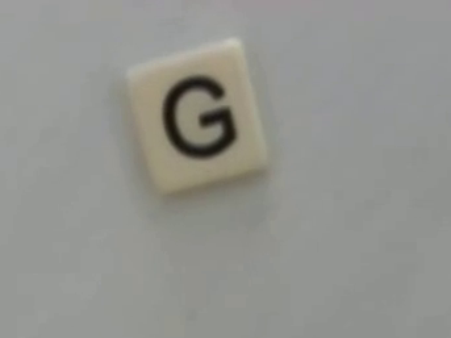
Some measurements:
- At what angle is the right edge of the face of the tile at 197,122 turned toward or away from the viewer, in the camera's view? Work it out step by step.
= Normal (right, down, forward): x=-0.12, y=0.06, z=-0.99
Result: 8° toward the viewer
